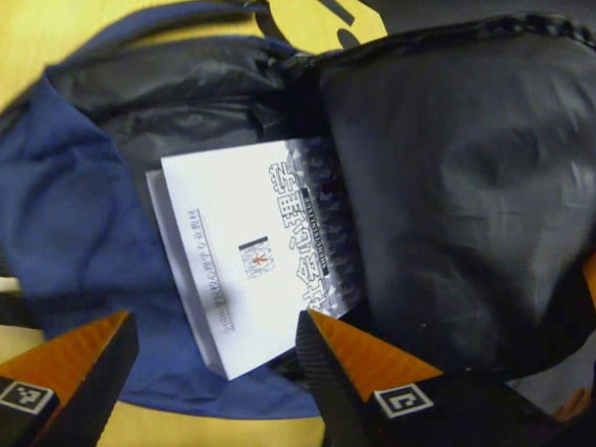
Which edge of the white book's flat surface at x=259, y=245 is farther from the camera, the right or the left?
right

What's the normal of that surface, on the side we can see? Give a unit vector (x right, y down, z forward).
x=0.66, y=-0.03, z=-0.75

